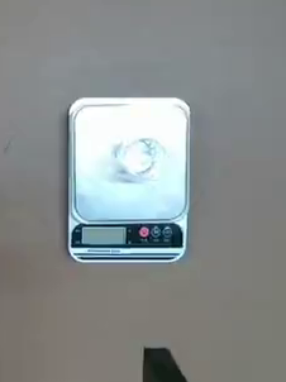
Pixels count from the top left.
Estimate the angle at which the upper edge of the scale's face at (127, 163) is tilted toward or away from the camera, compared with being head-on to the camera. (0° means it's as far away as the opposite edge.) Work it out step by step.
Normal (right, down, forward): (0.20, 0.15, -0.97)
Result: toward the camera by 6 degrees
